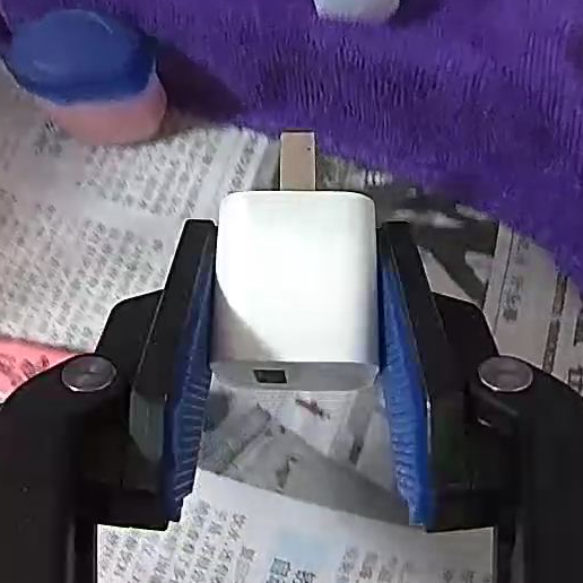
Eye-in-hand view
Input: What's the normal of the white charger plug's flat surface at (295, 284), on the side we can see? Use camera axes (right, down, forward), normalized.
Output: x=-0.08, y=-0.22, z=-0.97
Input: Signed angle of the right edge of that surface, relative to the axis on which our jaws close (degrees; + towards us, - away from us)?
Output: 4
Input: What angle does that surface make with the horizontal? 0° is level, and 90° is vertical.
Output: 5 degrees
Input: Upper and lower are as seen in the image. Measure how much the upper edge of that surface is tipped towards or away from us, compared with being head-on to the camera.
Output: 13 degrees away
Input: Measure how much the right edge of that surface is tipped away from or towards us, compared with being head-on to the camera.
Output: 5 degrees towards
